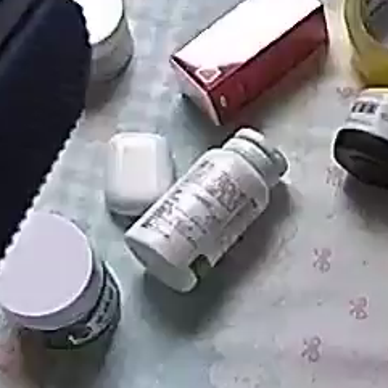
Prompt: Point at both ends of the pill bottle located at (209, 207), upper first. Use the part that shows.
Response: (271, 143) and (146, 270)

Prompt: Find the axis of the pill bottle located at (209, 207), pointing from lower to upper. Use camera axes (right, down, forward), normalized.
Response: (0.66, -0.67, 0.34)

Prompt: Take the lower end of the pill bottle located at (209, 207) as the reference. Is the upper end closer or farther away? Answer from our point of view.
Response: farther away

